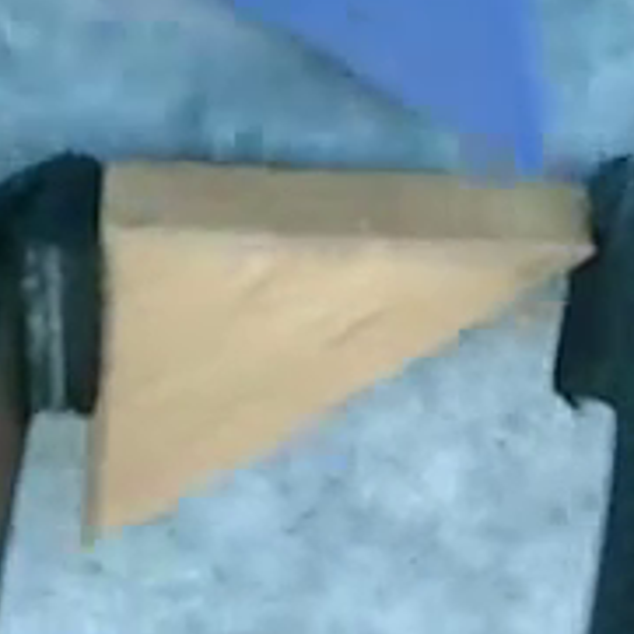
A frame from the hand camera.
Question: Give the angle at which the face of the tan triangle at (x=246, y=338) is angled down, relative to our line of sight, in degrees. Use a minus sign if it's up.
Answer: 52

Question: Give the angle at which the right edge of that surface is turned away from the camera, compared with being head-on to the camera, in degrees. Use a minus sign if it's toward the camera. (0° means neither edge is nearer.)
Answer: 2

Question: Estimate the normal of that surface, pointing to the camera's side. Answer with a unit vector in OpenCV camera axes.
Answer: (0.06, 0.78, -0.62)

